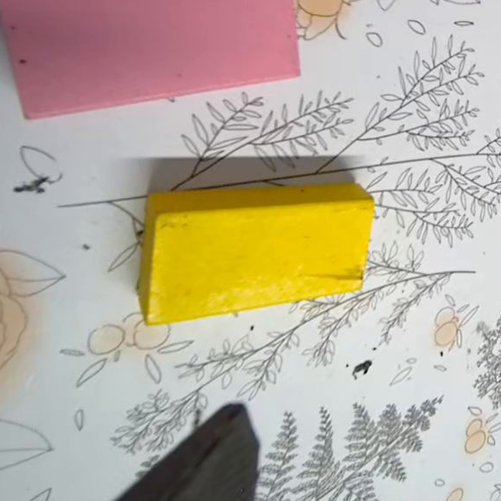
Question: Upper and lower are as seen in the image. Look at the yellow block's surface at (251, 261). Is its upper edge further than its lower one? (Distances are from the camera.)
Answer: no

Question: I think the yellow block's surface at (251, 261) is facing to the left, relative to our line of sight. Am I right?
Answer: no

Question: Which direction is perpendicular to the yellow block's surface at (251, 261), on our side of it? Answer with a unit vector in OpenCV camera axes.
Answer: x=0.27, y=0.42, z=-0.87

